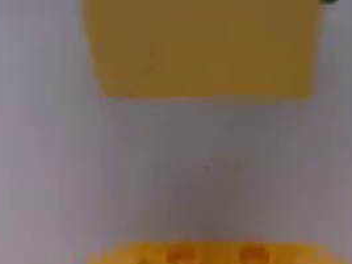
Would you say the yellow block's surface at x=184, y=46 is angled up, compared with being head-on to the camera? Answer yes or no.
no
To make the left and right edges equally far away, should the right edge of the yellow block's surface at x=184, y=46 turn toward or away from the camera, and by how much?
turn it away from the camera by 4°
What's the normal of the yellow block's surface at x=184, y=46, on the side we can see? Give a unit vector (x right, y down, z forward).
(-0.07, 0.52, -0.85)
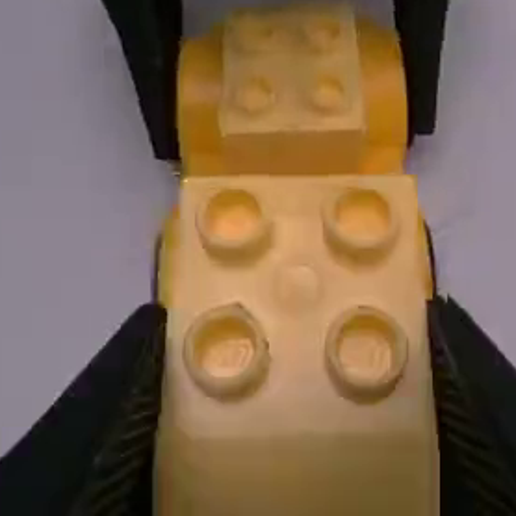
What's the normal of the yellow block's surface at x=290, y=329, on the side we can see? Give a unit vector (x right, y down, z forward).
(-0.08, -0.36, -0.93)
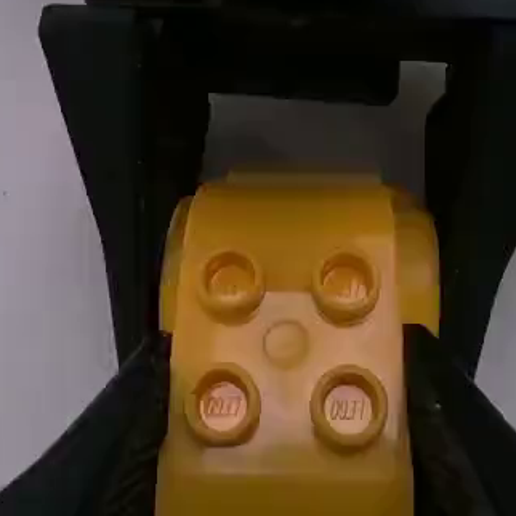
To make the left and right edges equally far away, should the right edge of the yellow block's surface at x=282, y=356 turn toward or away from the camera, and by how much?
turn it away from the camera by 3°
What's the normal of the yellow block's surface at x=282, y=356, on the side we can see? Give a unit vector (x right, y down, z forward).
(-0.09, -0.29, -0.95)
